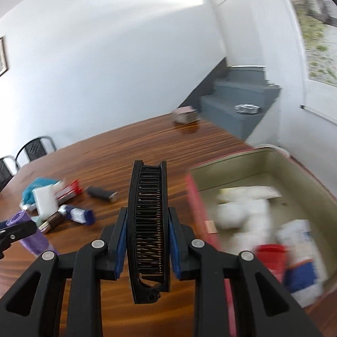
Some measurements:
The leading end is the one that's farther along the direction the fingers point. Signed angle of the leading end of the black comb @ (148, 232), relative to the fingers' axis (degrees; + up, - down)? 46
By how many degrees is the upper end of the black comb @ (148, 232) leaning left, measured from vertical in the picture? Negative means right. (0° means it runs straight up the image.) 1
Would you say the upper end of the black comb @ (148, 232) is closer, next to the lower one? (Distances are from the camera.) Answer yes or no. no
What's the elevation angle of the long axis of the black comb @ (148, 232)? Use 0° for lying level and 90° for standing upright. 28 deg
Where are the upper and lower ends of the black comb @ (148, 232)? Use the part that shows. (147, 160) and (150, 304)
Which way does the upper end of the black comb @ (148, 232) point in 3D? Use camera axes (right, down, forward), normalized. (-0.08, -0.87, 0.49)
